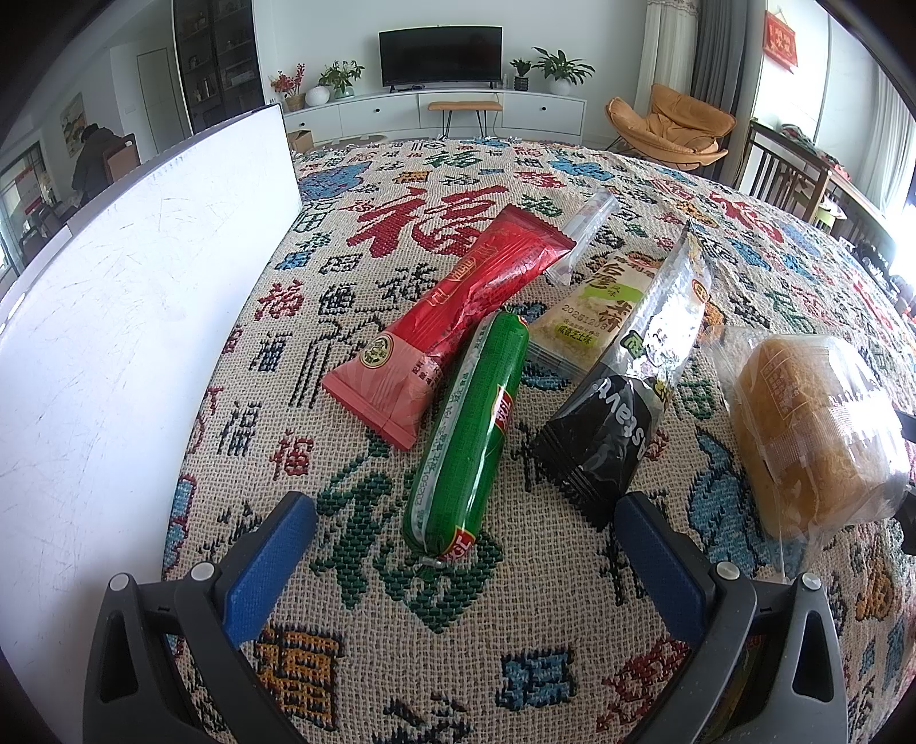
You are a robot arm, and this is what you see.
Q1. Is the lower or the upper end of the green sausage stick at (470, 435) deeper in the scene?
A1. Upper

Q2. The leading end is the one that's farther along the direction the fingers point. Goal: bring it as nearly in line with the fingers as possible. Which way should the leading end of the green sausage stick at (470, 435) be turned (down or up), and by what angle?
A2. Turn it down by 42°

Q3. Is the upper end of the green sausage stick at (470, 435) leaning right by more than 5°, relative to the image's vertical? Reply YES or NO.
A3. YES

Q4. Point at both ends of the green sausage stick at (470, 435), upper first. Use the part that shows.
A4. (508, 313) and (429, 556)

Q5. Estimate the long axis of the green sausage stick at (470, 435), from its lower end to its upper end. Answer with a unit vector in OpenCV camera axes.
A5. (0.29, -0.77, 0.57)

